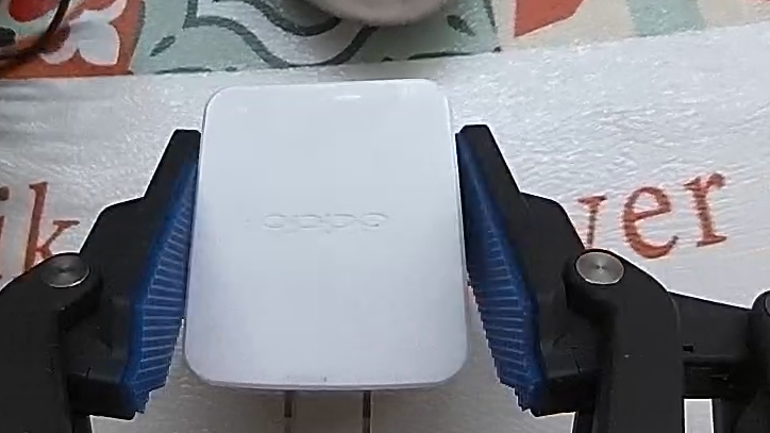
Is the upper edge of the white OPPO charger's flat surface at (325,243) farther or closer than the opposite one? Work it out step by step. Normal (right, down, forward): (-0.04, -0.32, -0.95)
Result: farther
